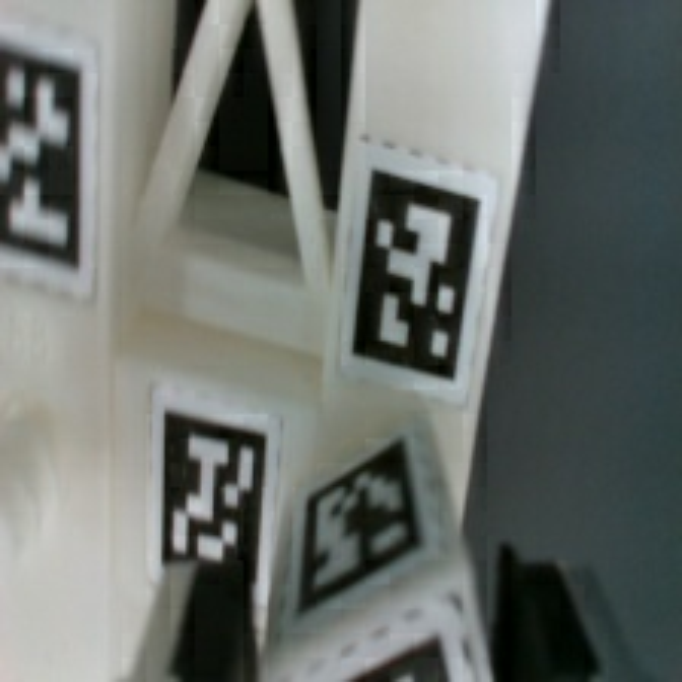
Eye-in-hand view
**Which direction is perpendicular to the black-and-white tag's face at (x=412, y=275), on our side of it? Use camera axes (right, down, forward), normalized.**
[-0.02, 0.32, -0.95]

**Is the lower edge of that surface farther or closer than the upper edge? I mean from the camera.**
Farther.

